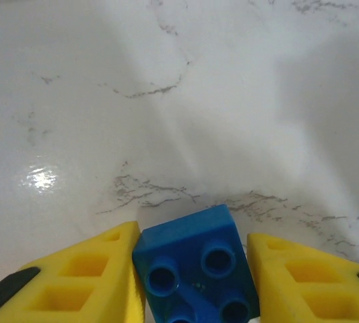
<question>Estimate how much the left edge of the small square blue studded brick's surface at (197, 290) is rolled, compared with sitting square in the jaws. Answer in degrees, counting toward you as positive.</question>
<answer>2</answer>
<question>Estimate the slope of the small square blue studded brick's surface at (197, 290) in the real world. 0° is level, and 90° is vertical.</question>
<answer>4 degrees</answer>
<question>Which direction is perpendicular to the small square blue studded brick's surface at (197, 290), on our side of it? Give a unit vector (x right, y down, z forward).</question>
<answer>[-0.04, 0.01, -1.00]</answer>
